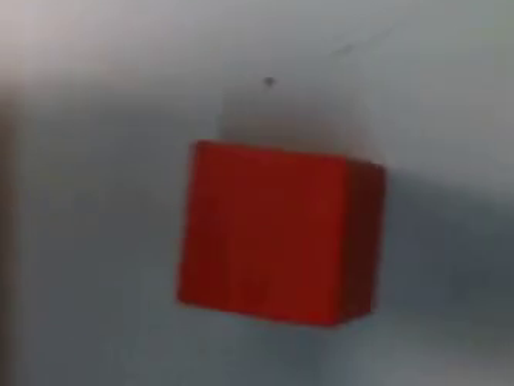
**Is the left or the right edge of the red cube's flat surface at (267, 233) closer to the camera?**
Right

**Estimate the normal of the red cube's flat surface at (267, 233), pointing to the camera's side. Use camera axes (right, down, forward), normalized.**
(-0.36, -0.02, -0.93)

